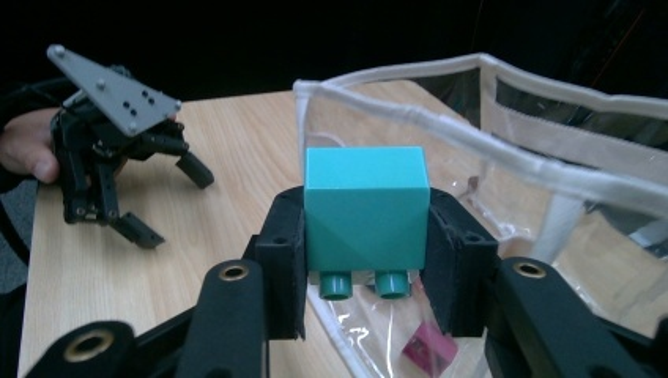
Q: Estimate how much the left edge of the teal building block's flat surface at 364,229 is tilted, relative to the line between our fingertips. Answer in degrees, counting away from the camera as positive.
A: 0
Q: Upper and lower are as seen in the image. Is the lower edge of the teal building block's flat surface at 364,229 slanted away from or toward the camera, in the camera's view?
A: Away from the camera.
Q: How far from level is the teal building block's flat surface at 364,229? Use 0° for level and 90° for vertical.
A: 60 degrees.
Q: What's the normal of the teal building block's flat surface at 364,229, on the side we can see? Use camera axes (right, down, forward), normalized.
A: (0.00, 0.19, -0.98)
